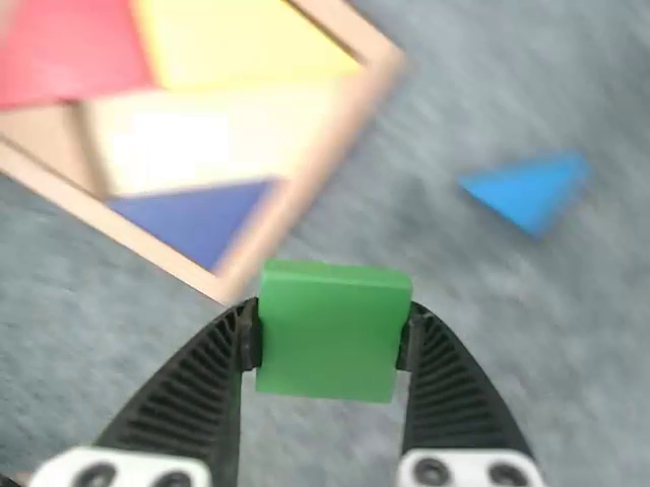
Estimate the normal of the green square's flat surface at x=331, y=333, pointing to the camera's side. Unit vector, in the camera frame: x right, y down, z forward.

x=-0.01, y=0.31, z=-0.95

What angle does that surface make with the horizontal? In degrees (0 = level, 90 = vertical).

3°

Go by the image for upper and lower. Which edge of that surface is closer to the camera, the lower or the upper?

Upper

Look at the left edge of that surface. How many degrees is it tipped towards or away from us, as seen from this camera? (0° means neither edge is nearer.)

0°

